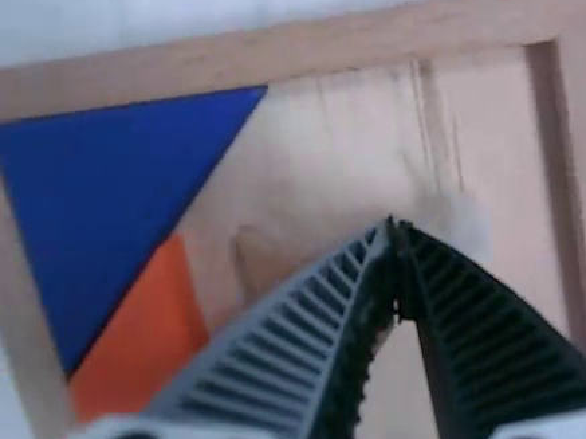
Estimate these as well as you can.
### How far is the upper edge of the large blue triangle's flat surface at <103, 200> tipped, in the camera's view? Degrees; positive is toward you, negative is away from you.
16

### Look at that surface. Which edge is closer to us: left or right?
right

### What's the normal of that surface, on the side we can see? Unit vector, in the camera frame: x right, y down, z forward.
(-0.14, 0.29, -0.95)

